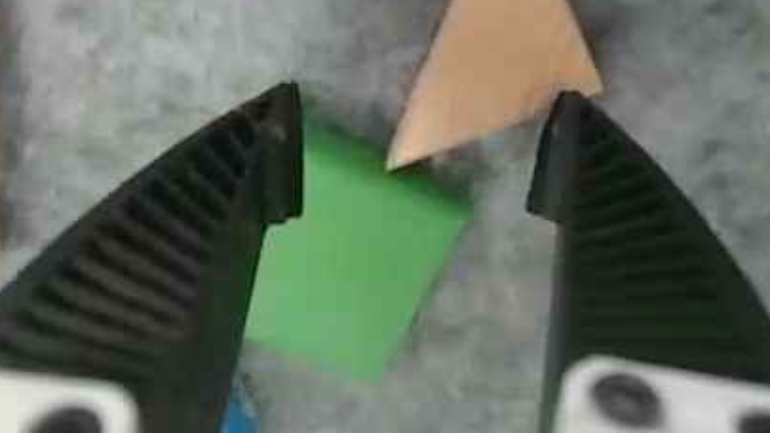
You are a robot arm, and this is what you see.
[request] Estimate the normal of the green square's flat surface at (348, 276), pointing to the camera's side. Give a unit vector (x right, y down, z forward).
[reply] (0.02, 0.59, -0.81)
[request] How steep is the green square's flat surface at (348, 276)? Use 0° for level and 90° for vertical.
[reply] 1°.
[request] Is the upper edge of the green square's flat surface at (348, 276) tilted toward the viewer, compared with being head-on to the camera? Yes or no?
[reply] Yes.
